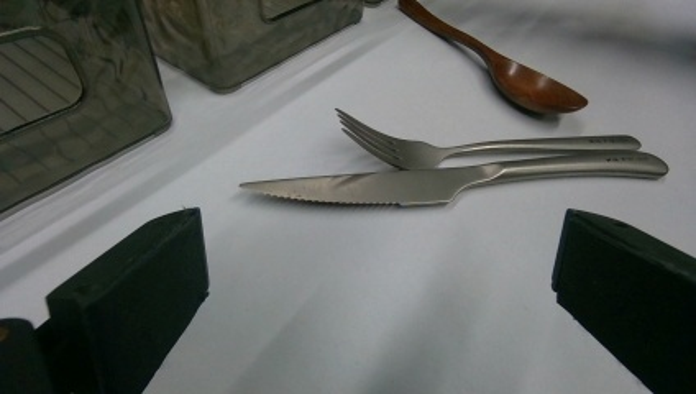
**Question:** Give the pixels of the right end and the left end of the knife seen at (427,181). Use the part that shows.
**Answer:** (666,158) and (241,199)

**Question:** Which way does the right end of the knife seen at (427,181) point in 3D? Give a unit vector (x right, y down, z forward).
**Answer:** (0.97, -0.10, 0.21)

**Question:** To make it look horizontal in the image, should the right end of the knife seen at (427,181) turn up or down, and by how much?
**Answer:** turn it 5° down

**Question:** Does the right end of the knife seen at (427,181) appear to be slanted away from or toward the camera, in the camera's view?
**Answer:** away from the camera

